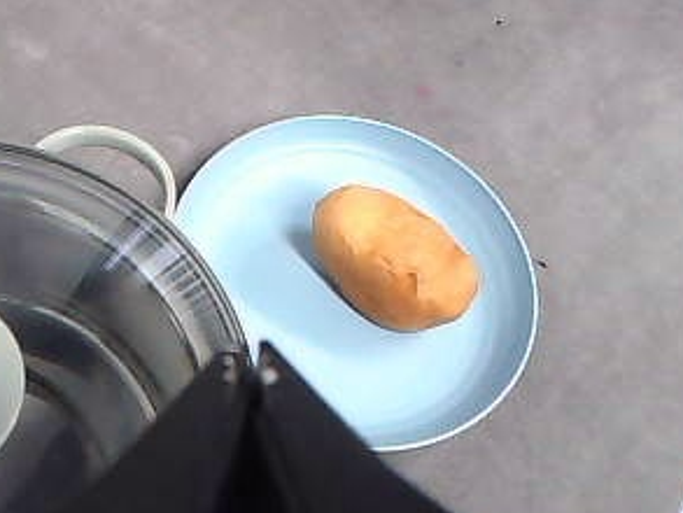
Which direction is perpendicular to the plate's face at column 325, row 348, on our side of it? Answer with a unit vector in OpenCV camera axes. (0.19, -0.47, -0.86)
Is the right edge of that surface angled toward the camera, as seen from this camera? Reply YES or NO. NO
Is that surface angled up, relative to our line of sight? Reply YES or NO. YES
